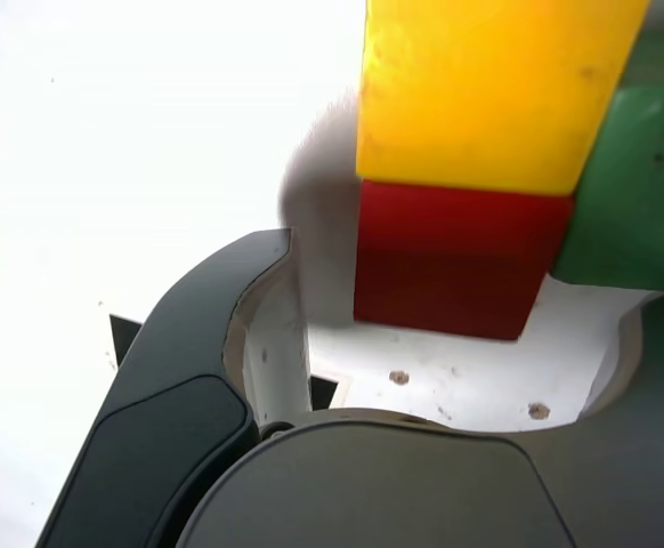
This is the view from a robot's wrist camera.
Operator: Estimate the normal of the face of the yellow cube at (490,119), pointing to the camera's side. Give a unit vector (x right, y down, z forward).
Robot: x=-0.16, y=0.60, z=-0.79
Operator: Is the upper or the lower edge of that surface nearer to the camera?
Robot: Upper.
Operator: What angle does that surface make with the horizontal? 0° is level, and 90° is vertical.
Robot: 1 degree.
